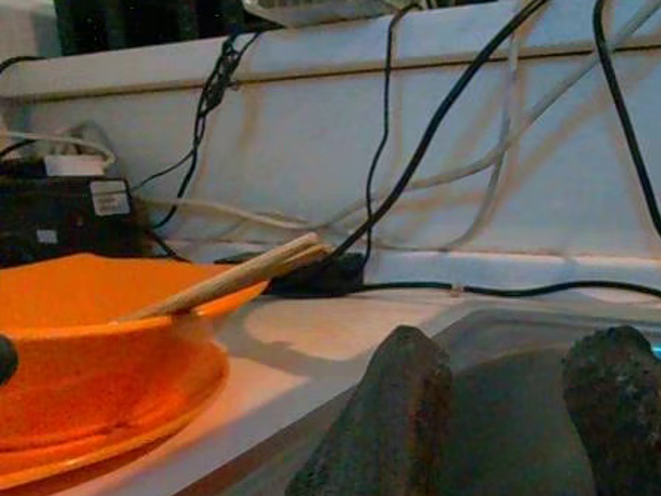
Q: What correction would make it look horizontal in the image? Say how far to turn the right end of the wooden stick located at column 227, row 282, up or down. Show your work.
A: Ends: right column 323, row 242; left column 121, row 326
Result: Turn it down by 23 degrees.
